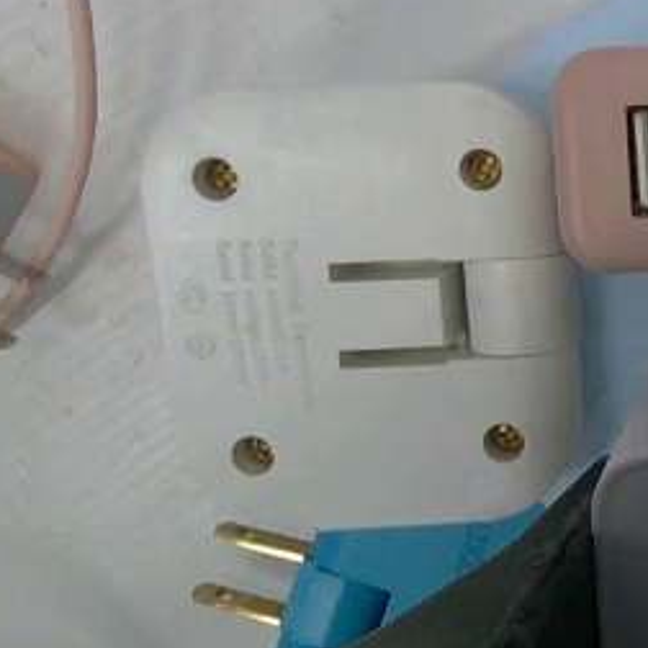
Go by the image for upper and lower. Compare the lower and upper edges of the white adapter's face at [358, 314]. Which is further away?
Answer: Lower
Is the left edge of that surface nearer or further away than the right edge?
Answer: Further away
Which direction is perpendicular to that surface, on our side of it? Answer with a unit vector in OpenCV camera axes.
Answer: (-0.34, 0.19, -0.92)
